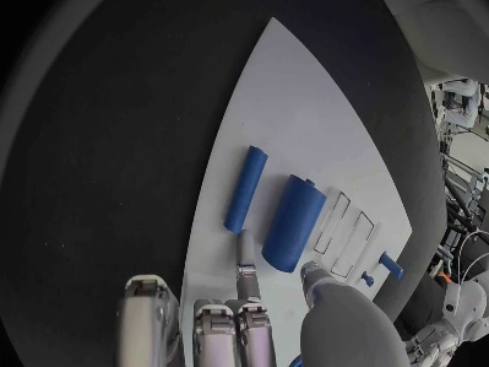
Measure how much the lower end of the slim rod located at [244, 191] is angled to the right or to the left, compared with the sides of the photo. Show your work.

Ends: lower [230, 232]; upper [260, 149]
Result: 20 degrees to the left.

